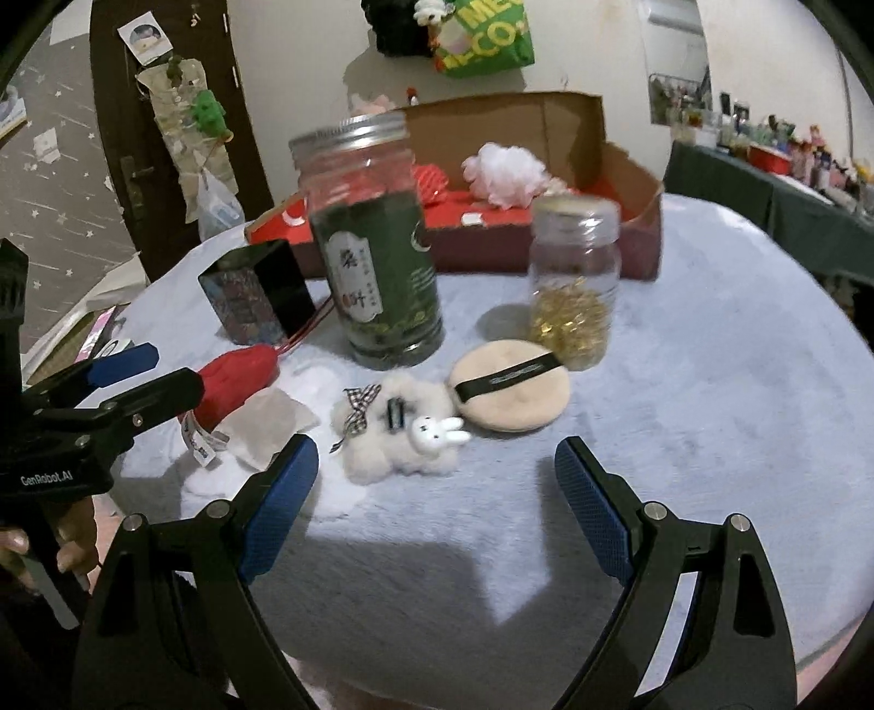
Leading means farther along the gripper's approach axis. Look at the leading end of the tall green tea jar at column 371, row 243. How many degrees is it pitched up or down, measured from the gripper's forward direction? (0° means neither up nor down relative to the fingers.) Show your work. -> Ends: lower column 405, row 366; upper column 341, row 120
Axis, upper to lower (right, down, forward): x=0.17, y=0.79, z=0.59
Fingers: x=-0.01, y=-0.27, z=0.96
Result: Down by 69 deg
